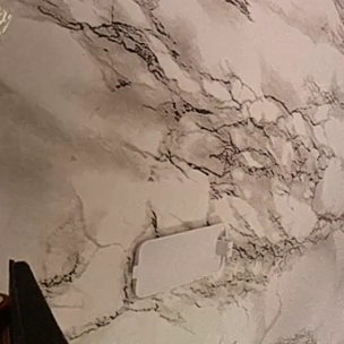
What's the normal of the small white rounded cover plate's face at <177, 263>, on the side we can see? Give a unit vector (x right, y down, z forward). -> [0.66, 0.12, -0.74]
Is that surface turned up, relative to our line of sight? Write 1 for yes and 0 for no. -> 0
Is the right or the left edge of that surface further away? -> The right edge
